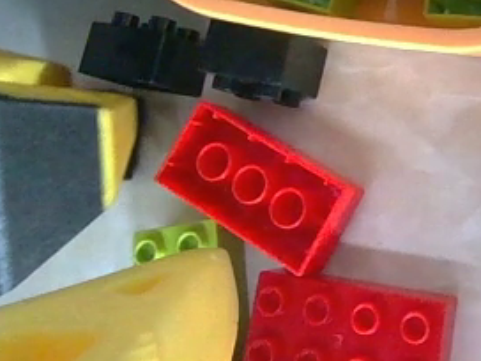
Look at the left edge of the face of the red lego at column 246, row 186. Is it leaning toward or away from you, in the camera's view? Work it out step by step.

Normal (right, down, forward): x=-0.41, y=-0.10, z=-0.91
Result: away from me

